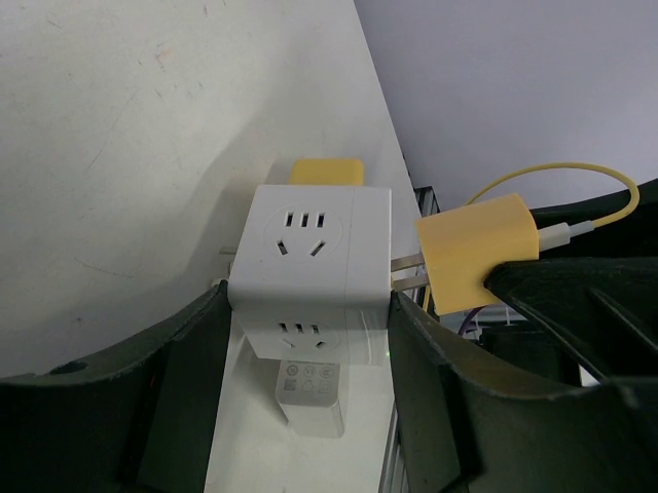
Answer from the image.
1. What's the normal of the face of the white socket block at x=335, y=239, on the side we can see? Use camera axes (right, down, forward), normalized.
x=-0.07, y=-0.63, z=-0.77
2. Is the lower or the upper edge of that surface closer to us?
Lower.
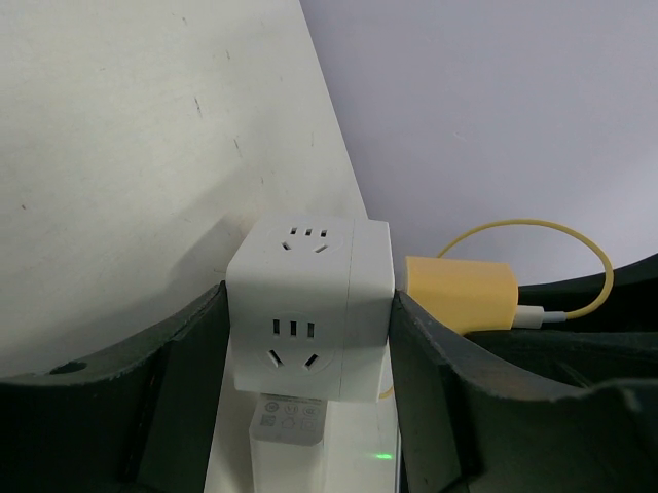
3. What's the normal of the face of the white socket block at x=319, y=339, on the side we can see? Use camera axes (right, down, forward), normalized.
x=-0.06, y=0.45, z=-0.89
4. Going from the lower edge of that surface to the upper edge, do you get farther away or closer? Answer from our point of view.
Closer.
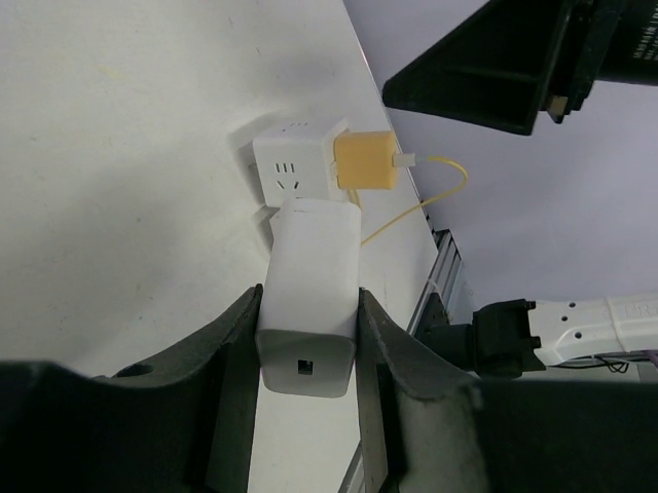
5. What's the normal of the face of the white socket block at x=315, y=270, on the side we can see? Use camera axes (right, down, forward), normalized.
x=0.07, y=-0.60, z=-0.80
